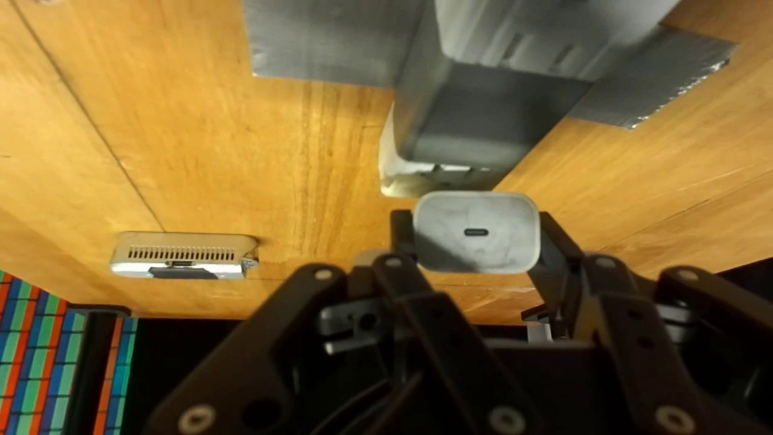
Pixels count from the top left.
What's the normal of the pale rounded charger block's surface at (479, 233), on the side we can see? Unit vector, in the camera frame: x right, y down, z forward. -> x=-0.04, y=0.12, z=-0.99
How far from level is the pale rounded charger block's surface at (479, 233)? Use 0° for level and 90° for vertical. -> 61°
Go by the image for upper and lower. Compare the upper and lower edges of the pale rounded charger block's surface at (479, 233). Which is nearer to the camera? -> the upper edge
